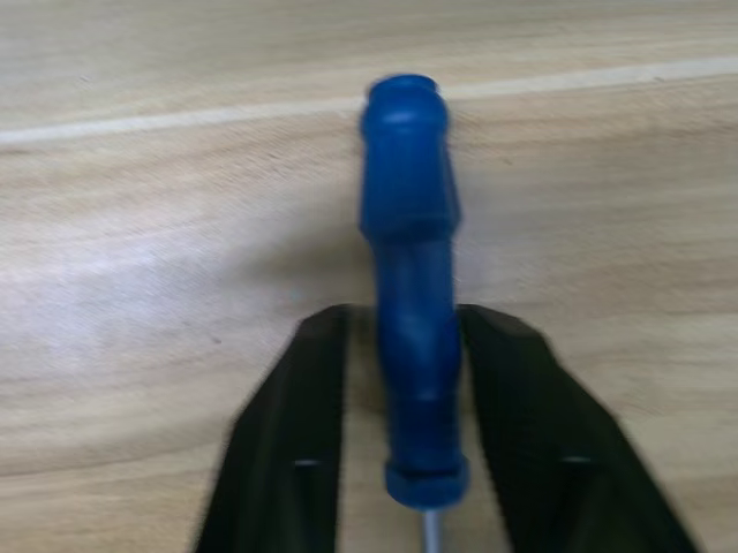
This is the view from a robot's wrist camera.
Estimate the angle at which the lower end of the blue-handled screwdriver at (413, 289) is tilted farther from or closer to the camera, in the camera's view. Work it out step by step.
Ends: lower (429, 510); upper (397, 75)
Axis, upper to lower (right, down, forward): (0.08, 1.00, 0.04)
Result: Farther from the camera by 5 deg.

